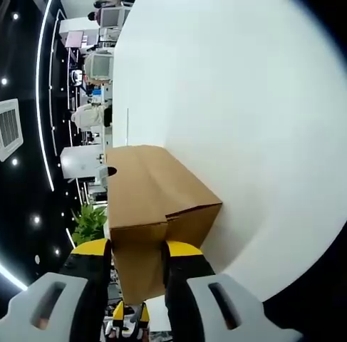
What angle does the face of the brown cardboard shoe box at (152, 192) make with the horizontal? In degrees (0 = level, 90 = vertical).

89°.

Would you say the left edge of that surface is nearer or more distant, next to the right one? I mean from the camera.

Nearer.

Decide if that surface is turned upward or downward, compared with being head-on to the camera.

Upward.

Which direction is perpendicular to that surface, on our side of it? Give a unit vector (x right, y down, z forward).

[0.17, -0.89, -0.43]

